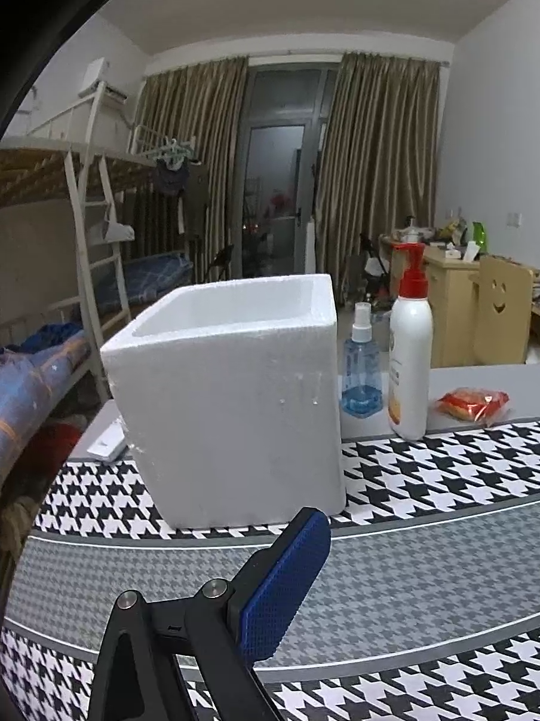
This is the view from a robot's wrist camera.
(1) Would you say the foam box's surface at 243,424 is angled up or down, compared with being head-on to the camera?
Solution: Down
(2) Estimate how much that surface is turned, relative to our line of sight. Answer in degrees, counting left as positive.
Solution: 9
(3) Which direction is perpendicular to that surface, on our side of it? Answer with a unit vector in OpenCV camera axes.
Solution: (-0.10, 0.39, -0.92)
